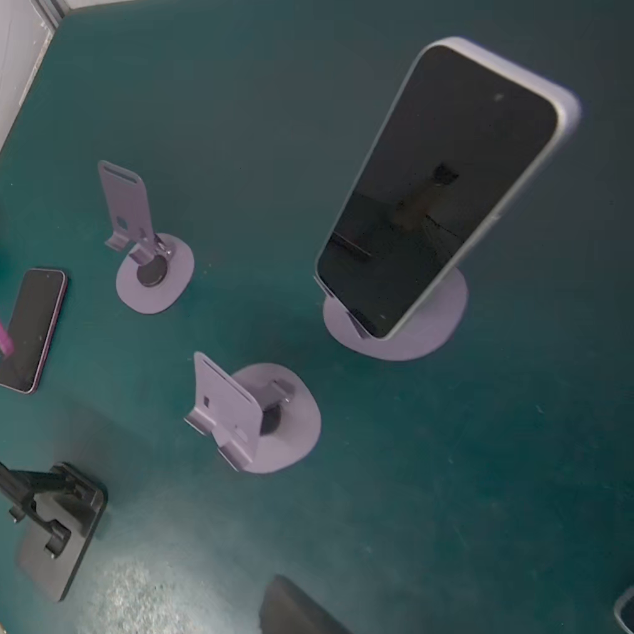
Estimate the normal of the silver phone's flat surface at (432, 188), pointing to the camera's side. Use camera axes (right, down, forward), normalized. (-0.75, 0.32, -0.58)
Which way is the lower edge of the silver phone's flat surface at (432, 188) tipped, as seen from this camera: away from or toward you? Away from me.
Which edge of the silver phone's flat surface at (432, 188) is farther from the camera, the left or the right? The left edge.
